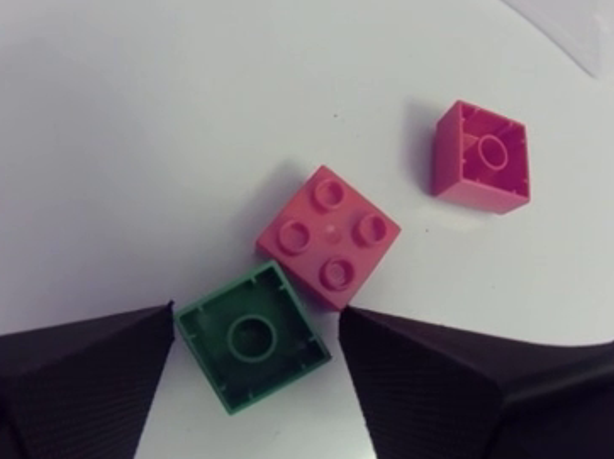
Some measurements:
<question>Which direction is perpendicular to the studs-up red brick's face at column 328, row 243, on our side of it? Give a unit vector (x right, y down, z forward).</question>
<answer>x=0.15, y=-0.20, z=-0.97</answer>
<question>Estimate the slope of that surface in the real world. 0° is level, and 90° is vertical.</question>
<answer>1°.</answer>
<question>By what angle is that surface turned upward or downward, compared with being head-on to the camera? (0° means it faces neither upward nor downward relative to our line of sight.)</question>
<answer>10° up.</answer>
